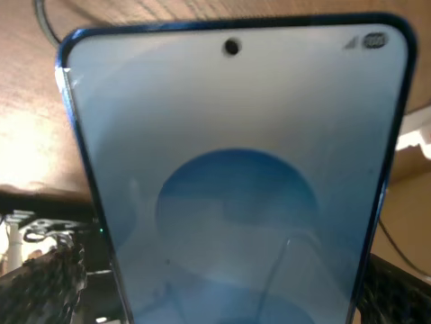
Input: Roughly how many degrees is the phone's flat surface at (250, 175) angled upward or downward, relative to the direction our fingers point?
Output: 0°
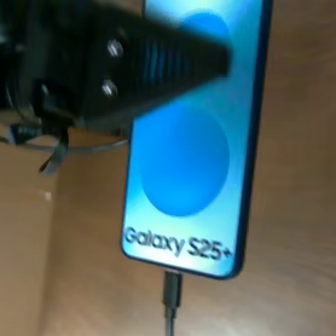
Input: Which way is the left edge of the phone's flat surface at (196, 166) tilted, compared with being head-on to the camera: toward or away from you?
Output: away from me
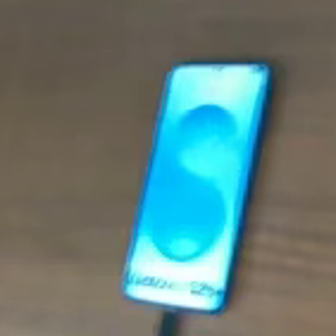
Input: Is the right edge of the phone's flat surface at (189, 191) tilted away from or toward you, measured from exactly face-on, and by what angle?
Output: 32° toward me
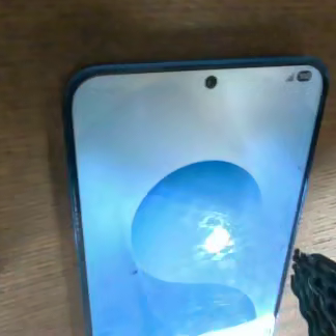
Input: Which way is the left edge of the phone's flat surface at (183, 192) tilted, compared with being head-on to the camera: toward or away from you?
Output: toward me
